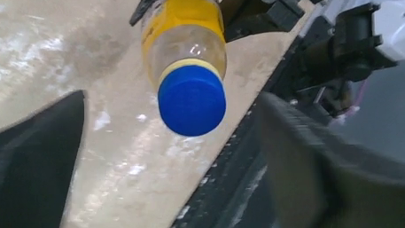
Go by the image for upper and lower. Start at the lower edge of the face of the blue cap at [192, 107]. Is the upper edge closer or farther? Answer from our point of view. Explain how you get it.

Normal (right, down, forward): (0.07, 0.48, -0.87)
Result: Closer

